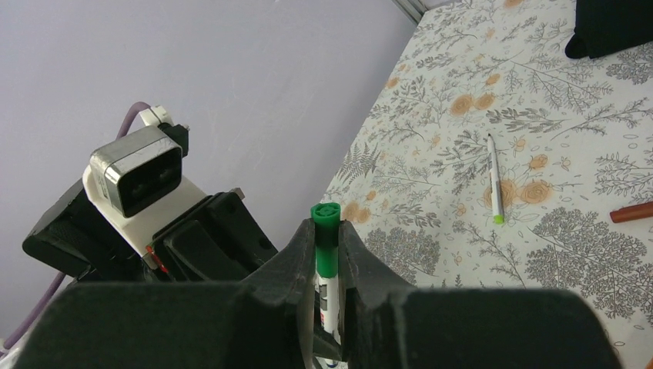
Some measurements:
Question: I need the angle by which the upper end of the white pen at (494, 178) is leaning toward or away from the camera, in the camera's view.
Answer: away by 36 degrees

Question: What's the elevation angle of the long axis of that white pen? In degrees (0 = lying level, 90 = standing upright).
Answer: 3 degrees

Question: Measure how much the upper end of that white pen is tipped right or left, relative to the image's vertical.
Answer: left by 5 degrees

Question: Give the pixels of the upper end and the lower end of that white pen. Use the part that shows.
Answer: (490, 133) and (499, 224)

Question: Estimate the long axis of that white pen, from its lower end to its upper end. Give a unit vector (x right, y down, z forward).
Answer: [0.19, -0.82, 0.54]

